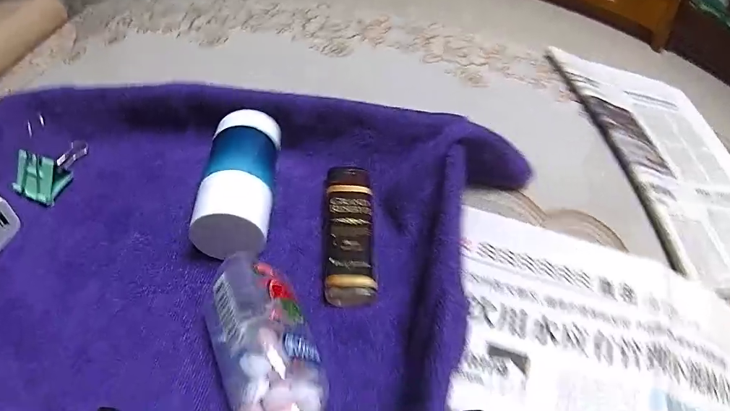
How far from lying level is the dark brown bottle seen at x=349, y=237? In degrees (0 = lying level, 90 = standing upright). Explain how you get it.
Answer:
Ends: upper x=348, y=167; lower x=350, y=307
Axis, lower to upper (right, down, forward): x=-0.03, y=-0.76, z=0.65
Up: x=0.08, y=-0.67, z=-0.74
Result: 1 degree
